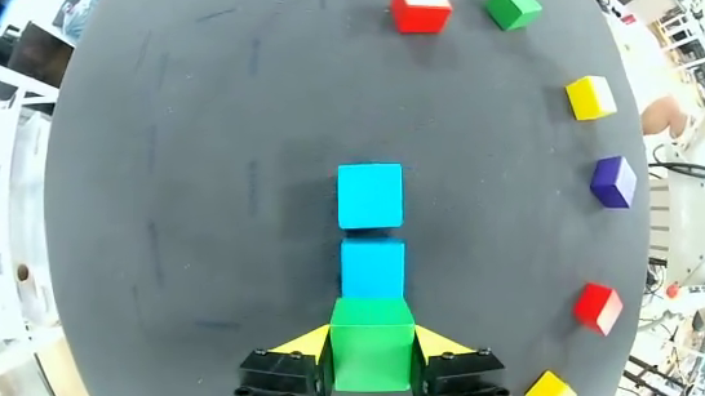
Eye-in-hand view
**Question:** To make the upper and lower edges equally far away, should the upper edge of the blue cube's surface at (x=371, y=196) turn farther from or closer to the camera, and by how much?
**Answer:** Turn it 4° closer to the camera

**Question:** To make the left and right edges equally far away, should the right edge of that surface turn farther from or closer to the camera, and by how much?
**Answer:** Turn it 4° closer to the camera

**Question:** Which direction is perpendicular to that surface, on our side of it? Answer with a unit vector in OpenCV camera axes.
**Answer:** x=0.00, y=-0.07, z=-1.00

